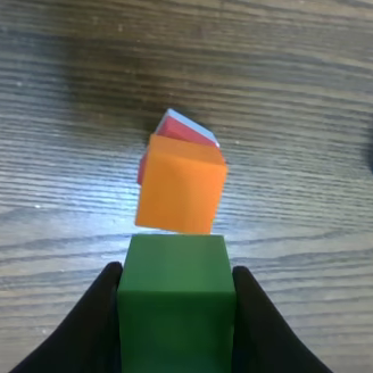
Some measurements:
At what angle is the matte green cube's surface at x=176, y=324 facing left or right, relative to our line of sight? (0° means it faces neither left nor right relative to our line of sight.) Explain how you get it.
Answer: Normal (right, down, forward): [0.03, 0.26, -0.96]
Result: 0 degrees.
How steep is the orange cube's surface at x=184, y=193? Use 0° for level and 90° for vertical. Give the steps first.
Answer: Normal (right, down, forward): [0.05, 0.31, -0.95]
Up: [0.07, 0.35, -0.94]
Result: 3 degrees.
